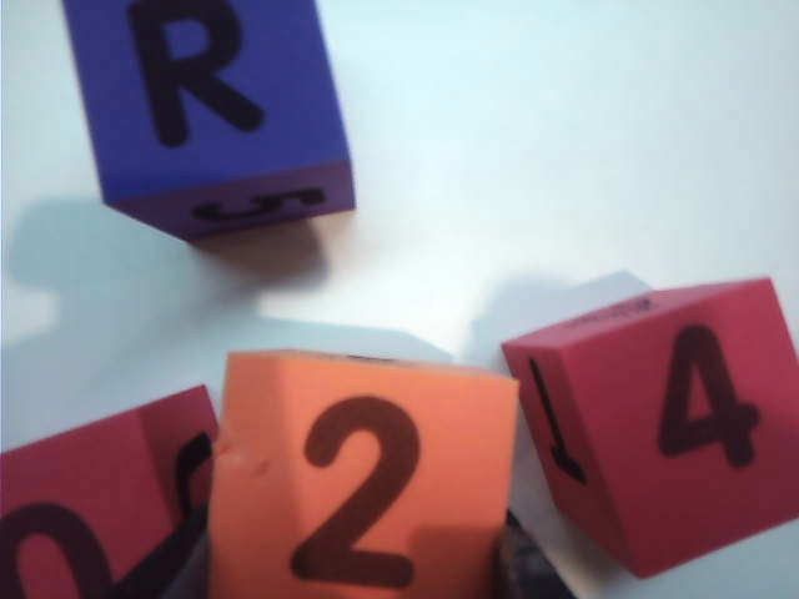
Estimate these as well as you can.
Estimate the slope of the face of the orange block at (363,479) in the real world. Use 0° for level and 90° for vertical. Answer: 3°.
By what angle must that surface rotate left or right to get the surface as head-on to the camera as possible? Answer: 0°.
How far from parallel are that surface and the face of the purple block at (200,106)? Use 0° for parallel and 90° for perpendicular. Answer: 3°.
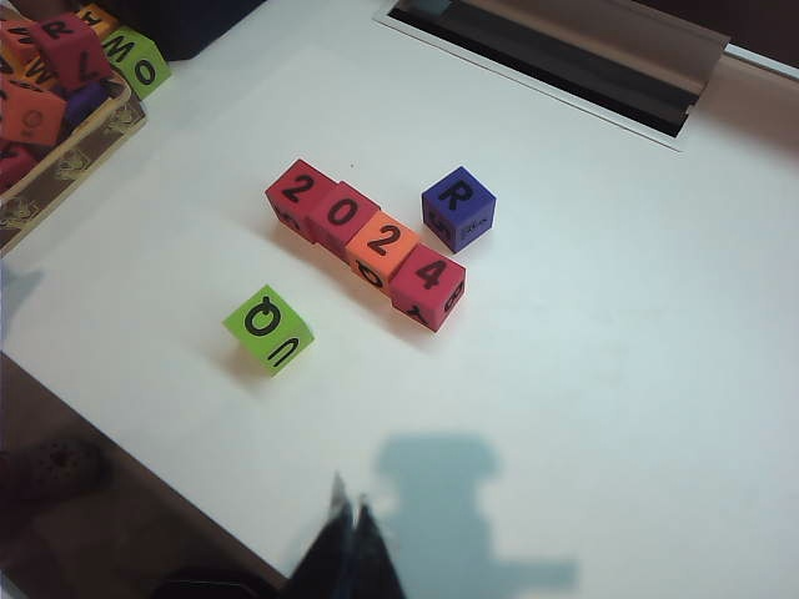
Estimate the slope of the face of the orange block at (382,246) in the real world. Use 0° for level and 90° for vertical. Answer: 0°.
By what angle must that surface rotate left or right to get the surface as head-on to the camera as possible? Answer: Turn it 6° right.
